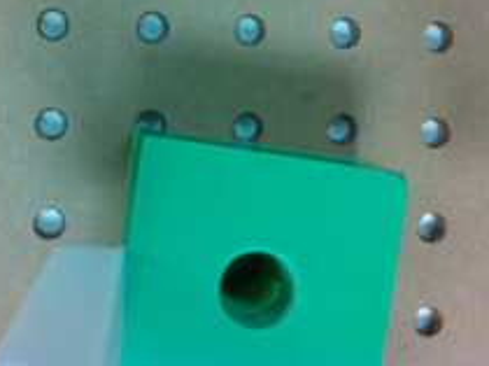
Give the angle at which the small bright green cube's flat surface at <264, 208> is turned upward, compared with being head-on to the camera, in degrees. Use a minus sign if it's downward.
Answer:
-12
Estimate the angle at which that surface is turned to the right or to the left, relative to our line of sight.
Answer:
right by 16 degrees
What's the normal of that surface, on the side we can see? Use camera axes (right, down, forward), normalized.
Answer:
x=0.24, y=0.16, z=-0.96
